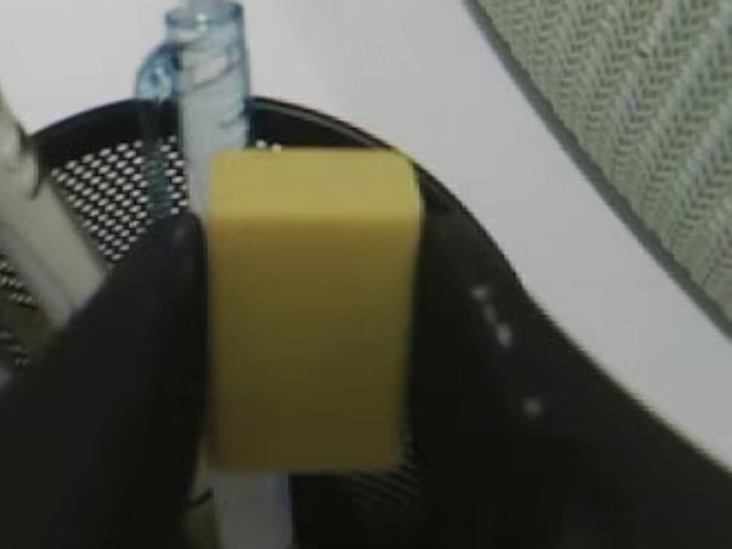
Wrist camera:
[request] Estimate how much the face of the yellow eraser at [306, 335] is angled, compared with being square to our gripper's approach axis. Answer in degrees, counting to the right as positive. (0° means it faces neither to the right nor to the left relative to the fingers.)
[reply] 1
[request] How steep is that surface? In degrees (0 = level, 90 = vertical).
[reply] 63°.
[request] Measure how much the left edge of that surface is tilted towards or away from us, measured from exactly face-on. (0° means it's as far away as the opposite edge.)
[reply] 2° towards.
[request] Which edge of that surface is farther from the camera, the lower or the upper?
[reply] Lower.
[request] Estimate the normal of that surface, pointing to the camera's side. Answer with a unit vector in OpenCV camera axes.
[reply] x=0.08, y=0.55, z=-0.83
